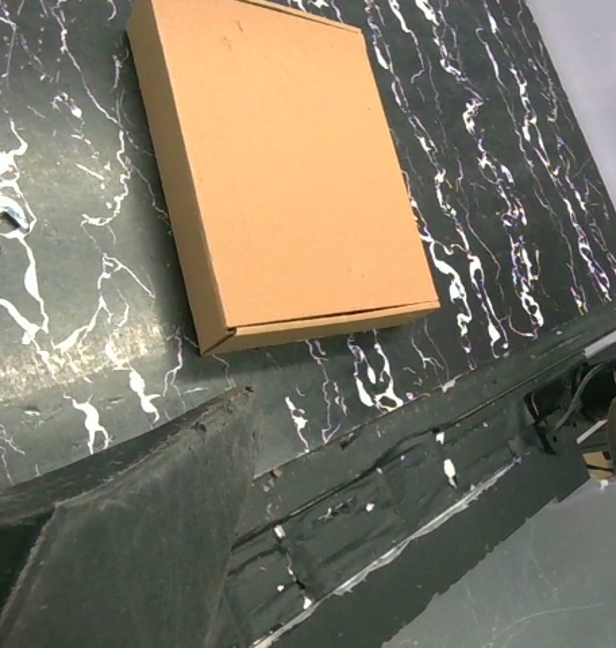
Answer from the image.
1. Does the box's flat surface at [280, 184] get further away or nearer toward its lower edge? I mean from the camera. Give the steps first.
Normal (right, down, forward): x=0.46, y=-0.27, z=-0.85
Result: Nearer.
